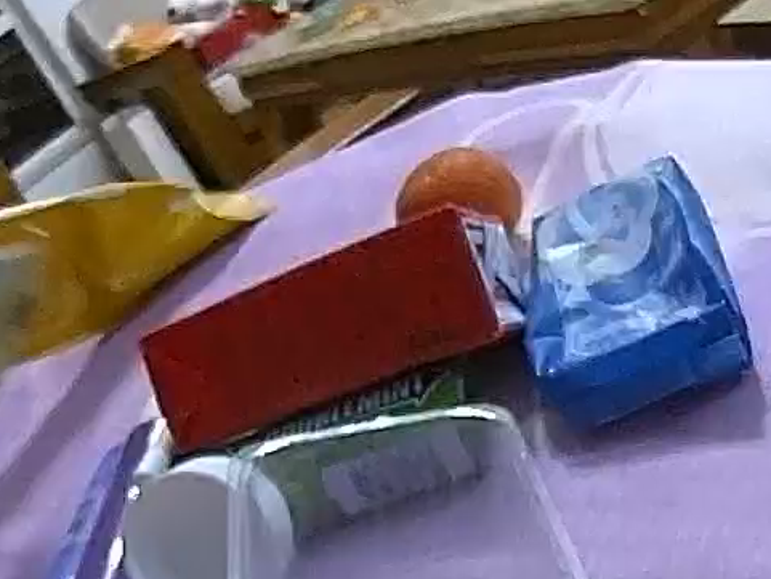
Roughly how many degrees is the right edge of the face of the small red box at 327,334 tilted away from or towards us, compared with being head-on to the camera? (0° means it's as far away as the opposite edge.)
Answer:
14° towards.
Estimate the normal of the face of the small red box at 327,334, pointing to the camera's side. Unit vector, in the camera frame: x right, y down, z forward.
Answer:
[-0.18, -0.06, -0.98]
